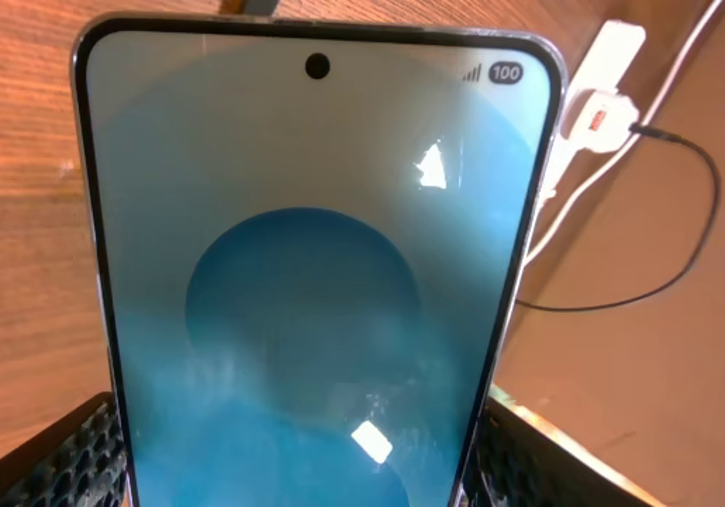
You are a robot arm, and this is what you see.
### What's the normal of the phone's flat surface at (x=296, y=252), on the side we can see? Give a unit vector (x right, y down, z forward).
(0.12, 0.34, -0.93)

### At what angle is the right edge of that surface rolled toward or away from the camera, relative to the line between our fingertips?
0°

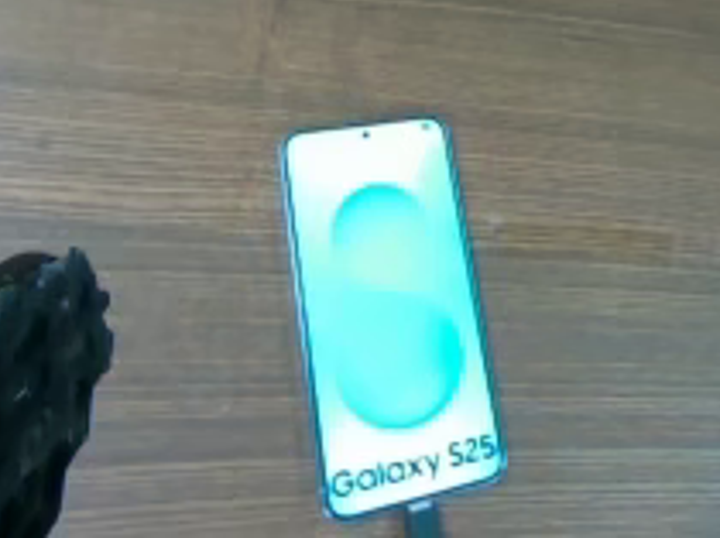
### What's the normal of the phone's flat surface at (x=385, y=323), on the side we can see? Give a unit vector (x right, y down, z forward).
(0.17, -0.15, -0.97)

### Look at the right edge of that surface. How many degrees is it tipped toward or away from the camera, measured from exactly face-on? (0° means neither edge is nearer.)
Away by 11°

